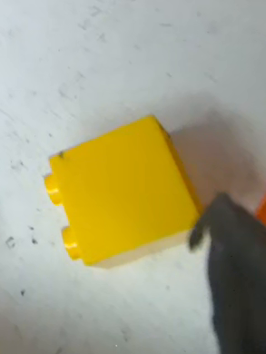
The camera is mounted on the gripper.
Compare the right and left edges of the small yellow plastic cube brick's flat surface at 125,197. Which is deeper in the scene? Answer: left
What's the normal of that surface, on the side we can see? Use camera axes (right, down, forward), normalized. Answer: [-0.19, -0.12, -0.98]
